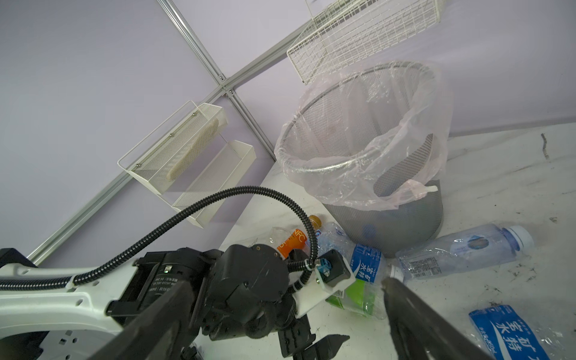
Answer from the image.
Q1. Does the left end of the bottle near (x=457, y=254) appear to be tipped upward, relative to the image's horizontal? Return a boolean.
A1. False

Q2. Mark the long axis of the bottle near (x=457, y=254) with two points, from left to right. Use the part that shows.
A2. (x=401, y=269) and (x=530, y=235)

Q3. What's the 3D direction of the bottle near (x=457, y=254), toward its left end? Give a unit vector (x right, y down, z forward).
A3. (-0.85, 0.40, 0.34)

